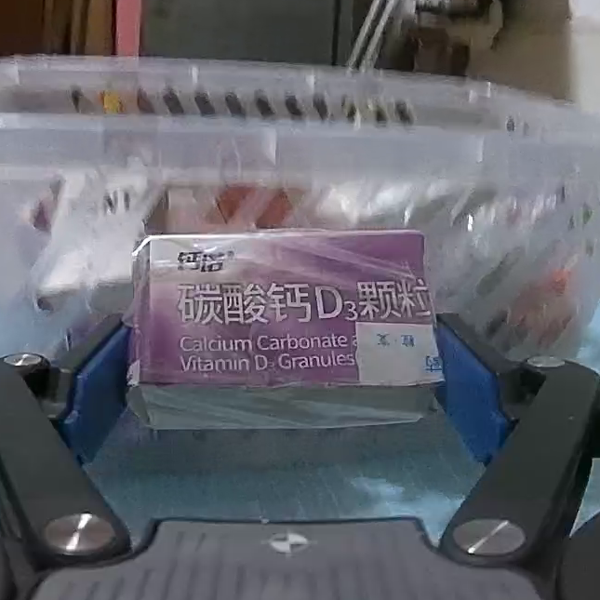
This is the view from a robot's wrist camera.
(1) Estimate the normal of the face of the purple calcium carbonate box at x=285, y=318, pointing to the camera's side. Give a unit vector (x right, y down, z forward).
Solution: (0.06, -0.46, -0.89)
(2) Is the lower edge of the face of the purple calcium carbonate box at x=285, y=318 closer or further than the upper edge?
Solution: closer
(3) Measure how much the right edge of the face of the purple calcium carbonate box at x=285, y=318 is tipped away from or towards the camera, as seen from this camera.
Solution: 3 degrees away from the camera
